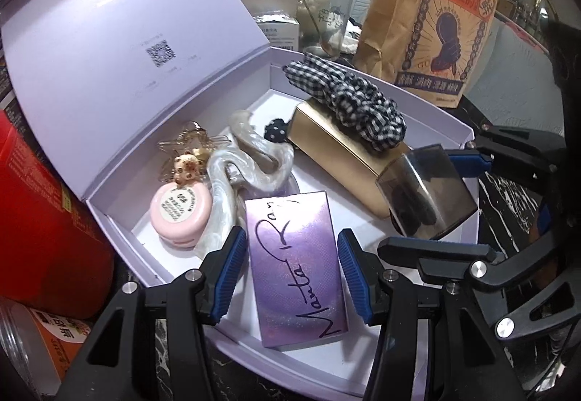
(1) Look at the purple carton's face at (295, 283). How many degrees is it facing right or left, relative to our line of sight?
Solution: Right by 4 deg.
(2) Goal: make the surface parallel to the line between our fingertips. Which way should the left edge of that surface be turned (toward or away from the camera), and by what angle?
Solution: Turn it away from the camera by 1 deg.
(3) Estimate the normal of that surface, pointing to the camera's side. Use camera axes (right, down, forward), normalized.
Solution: [0.04, -0.26, -0.97]
